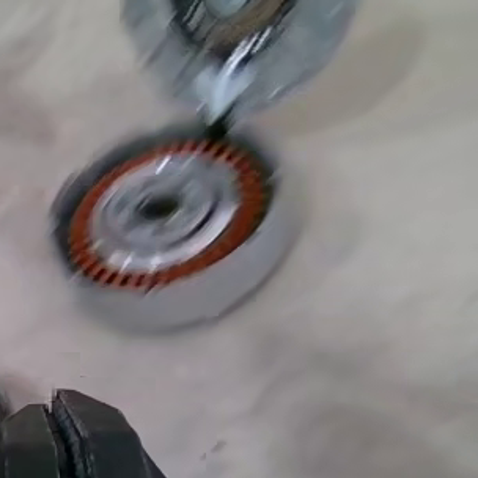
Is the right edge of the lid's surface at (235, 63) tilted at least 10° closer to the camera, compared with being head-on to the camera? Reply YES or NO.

YES

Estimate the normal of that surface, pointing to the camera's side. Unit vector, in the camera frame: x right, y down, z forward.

[-0.49, 0.22, -0.84]

